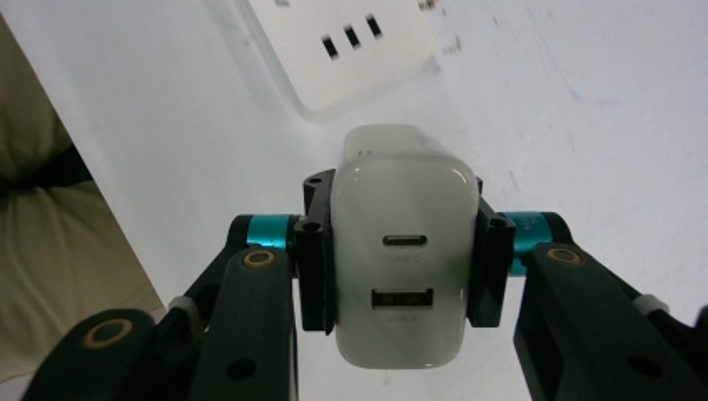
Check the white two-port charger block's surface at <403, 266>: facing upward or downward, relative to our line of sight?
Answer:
Down
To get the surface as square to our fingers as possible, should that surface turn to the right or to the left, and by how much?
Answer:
Turn it 1 degree right
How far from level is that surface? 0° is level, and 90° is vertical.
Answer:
16 degrees
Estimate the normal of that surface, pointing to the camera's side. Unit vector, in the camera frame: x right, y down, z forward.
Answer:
(-0.02, 0.26, -0.97)
